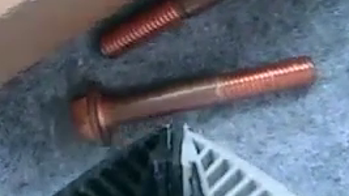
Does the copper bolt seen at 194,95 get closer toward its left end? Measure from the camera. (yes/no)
No
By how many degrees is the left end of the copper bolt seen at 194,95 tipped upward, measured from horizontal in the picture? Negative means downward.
-12
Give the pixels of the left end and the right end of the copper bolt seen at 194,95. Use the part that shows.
72,121 and 315,69
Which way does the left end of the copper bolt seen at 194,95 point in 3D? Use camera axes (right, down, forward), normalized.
(-0.96, 0.20, 0.19)
